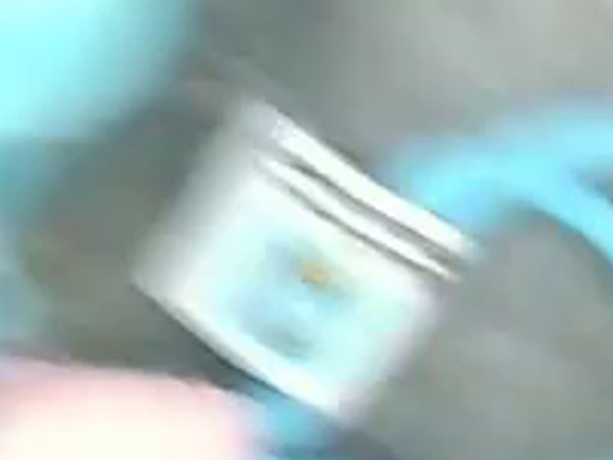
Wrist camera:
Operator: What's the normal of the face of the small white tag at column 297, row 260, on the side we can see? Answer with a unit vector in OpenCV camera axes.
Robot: (0.17, -0.04, -0.98)
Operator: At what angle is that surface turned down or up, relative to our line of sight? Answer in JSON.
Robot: {"direction": "up", "degrees": 1}
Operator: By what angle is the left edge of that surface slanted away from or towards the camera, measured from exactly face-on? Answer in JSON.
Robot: {"direction": "towards", "degrees": 10}
